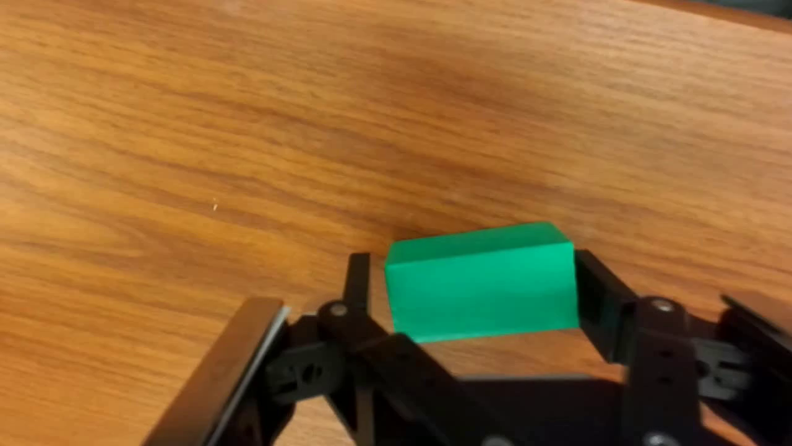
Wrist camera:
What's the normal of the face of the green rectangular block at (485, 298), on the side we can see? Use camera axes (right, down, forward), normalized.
[-0.04, 0.12, -0.99]
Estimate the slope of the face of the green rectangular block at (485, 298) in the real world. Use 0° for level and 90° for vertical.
8 degrees.
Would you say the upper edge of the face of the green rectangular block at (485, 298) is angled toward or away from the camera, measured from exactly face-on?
Toward the camera.
